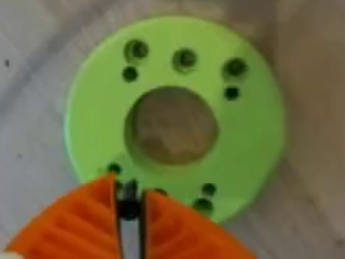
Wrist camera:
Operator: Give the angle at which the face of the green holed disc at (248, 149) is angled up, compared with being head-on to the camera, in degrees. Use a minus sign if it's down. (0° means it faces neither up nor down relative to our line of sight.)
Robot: -17
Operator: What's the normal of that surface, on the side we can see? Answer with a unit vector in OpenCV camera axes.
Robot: x=-0.11, y=0.26, z=-0.96
